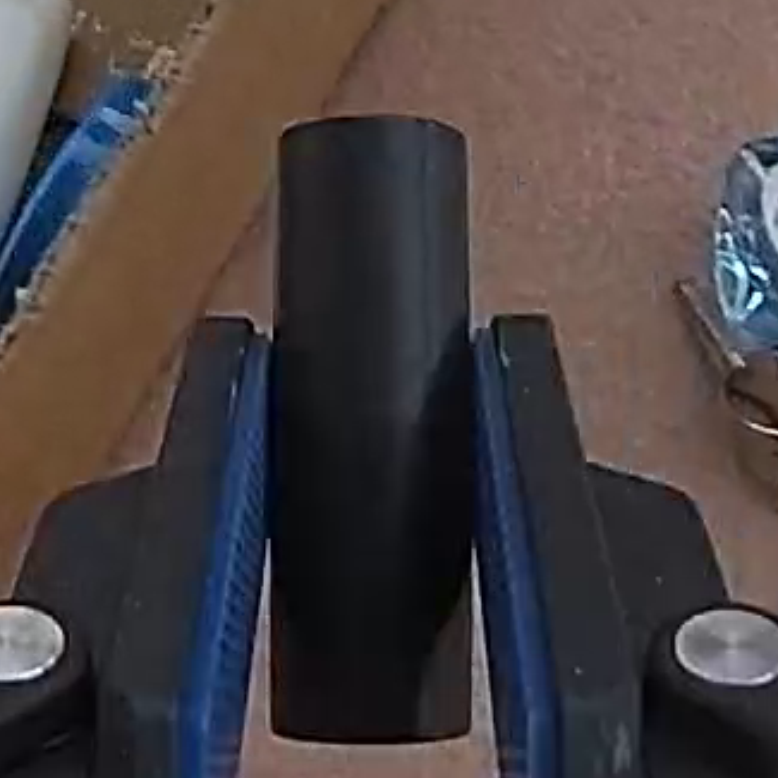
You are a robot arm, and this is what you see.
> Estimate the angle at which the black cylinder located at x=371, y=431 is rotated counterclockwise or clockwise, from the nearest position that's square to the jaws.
Clockwise by 2°
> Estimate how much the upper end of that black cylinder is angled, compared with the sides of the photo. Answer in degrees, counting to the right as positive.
2
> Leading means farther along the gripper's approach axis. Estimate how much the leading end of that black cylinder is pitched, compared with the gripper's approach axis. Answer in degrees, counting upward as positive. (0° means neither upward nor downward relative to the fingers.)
58
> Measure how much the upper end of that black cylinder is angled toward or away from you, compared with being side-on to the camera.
0°
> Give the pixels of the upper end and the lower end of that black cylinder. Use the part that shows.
x=383, y=119 and x=360, y=742
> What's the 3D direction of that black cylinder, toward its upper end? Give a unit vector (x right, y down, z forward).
x=0.03, y=-1.00, z=0.03
